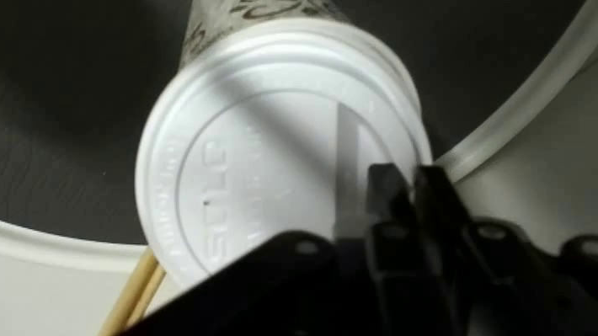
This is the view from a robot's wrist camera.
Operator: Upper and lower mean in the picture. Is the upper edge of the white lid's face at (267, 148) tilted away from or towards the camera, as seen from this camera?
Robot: Towards.
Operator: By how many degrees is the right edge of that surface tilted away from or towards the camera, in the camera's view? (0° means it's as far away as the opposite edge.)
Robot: Away by 1°.
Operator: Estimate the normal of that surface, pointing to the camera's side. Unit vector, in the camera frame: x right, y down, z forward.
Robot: [0.06, 0.32, -0.95]
